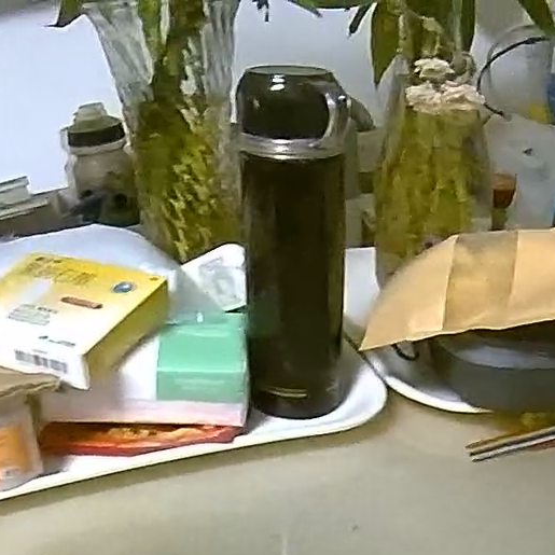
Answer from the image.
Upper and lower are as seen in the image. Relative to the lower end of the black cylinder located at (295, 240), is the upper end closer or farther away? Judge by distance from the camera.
Closer.

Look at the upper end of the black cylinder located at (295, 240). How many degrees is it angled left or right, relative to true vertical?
Right by 2 degrees.

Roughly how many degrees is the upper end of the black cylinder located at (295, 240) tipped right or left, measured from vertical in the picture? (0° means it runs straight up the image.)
0 degrees.

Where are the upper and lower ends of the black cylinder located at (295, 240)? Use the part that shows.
(292, 66) and (292, 417)

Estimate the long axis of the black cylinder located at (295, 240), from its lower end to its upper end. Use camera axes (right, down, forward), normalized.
(0.01, -0.92, -0.39)

